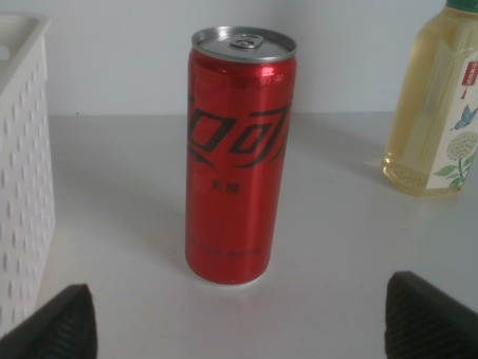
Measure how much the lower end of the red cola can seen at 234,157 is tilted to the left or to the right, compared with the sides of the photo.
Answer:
3° left
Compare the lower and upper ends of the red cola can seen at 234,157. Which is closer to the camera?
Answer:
upper
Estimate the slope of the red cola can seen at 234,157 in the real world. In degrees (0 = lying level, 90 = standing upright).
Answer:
85°
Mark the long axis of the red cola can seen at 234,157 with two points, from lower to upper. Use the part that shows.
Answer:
227,283 and 242,26
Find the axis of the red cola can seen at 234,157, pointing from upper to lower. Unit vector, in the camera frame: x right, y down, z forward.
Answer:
x=-0.06, y=0.82, z=0.56
